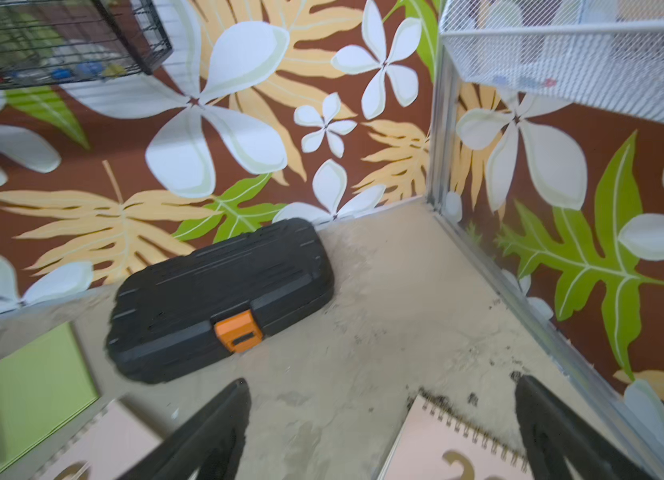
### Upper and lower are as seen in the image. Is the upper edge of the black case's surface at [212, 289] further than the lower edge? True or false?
True.

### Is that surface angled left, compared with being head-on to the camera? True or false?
True.

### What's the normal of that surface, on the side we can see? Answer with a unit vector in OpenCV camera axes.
x=-0.17, y=-0.74, z=-0.65

